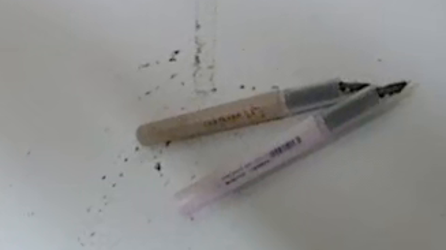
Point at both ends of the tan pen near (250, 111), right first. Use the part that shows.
(367, 84) and (137, 137)
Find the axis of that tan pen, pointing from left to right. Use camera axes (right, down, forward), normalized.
(0.91, -0.21, -0.36)
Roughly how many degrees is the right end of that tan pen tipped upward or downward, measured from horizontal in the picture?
13 deg up
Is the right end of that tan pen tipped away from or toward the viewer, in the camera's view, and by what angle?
20 deg toward
